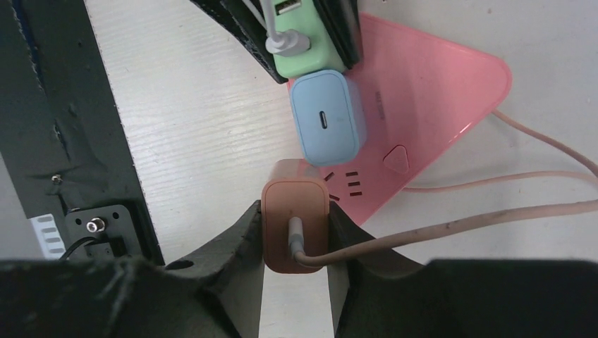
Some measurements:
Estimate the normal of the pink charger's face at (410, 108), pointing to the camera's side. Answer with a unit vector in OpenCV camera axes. (-0.22, 0.23, -0.95)
